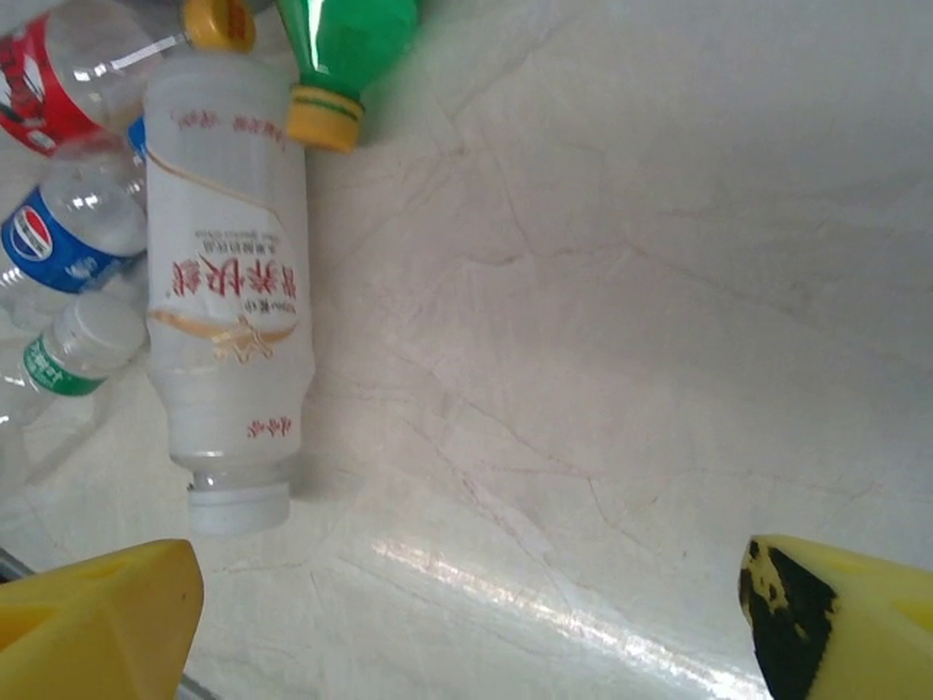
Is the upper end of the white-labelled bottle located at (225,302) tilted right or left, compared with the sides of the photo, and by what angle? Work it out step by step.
Ends: upper (201,53); lower (248,531)
Result: 6 degrees left
